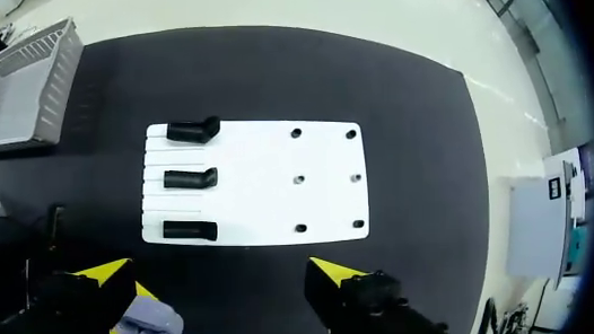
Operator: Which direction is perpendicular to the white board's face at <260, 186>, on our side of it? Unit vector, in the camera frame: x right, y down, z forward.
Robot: [0.23, -0.21, -0.95]
